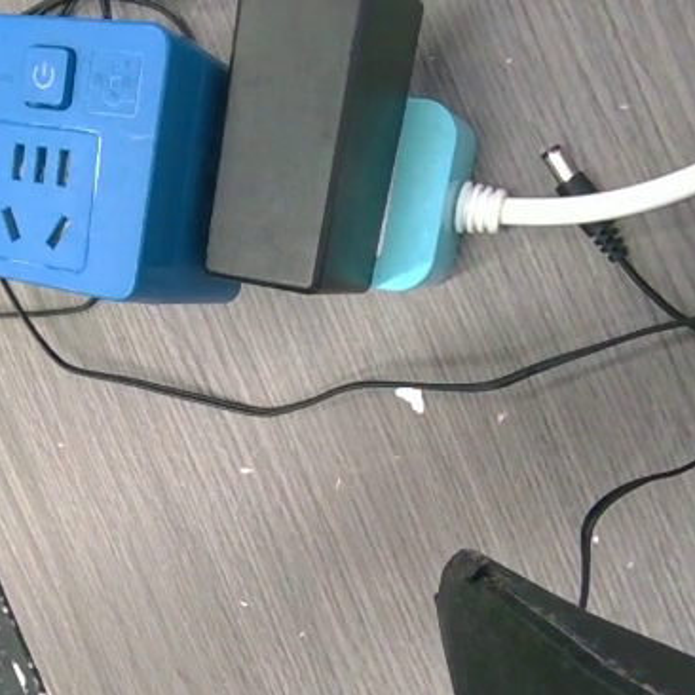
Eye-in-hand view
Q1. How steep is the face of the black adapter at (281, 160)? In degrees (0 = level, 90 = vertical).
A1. 1°

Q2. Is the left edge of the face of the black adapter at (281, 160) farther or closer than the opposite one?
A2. farther

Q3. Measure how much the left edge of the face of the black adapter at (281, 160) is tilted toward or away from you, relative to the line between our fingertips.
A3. 24° away from me

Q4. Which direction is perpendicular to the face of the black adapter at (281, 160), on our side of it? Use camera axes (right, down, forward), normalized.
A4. [-0.26, 0.09, -0.96]

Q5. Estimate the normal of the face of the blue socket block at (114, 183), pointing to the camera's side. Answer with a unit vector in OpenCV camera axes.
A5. [-0.27, 0.05, -0.96]

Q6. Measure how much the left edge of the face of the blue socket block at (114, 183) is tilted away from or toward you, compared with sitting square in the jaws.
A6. 25° away from me

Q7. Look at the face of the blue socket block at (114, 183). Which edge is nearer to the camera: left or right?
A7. the right edge

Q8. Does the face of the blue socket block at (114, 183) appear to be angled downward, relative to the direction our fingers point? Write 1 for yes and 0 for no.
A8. 0

